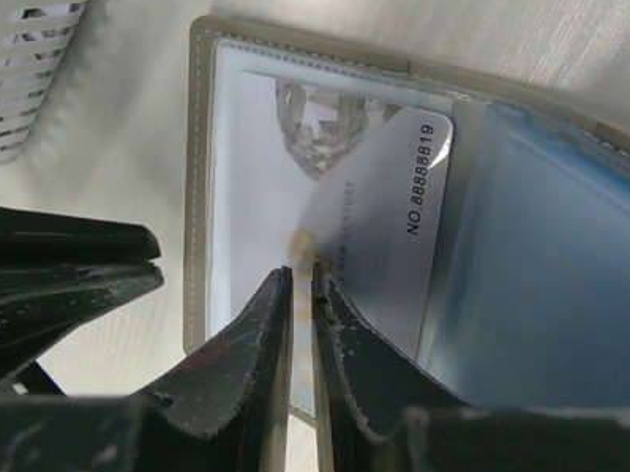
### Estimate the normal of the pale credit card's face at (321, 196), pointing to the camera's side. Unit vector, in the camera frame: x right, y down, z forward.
(-0.58, 0.32, -0.75)

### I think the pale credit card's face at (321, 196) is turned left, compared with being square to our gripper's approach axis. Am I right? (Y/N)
Y

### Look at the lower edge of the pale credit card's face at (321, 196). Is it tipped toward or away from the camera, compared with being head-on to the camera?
away from the camera

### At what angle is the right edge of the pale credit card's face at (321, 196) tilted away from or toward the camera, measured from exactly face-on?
toward the camera by 36°

